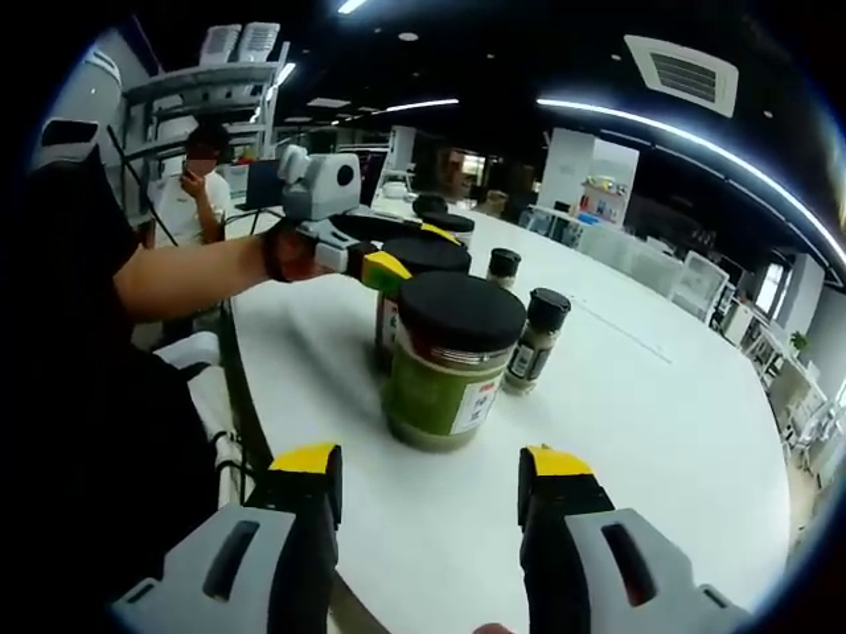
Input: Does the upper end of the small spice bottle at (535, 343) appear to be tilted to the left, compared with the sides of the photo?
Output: no
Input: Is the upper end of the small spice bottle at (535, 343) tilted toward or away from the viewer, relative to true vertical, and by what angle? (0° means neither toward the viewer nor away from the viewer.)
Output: away by 3 deg
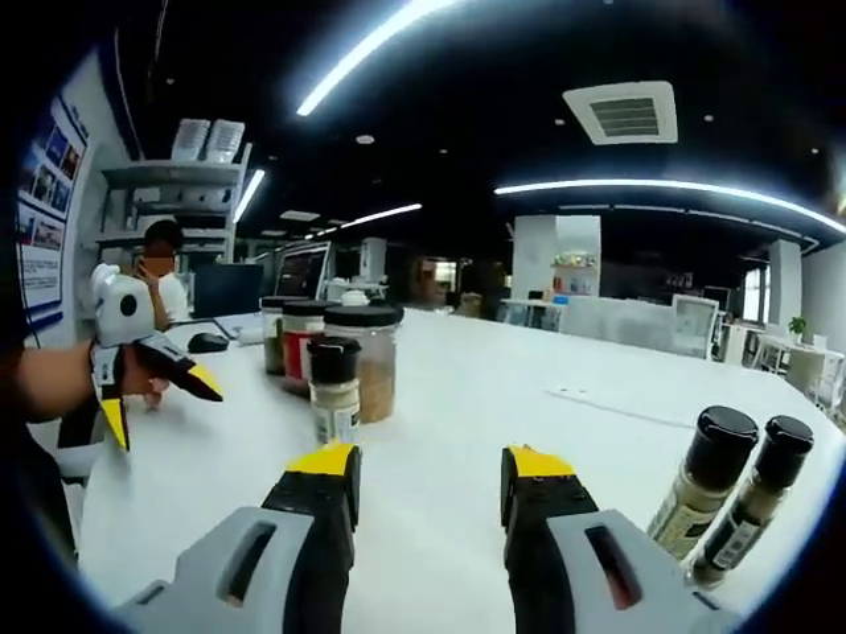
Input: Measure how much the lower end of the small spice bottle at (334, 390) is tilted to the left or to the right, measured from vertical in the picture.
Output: 0 deg
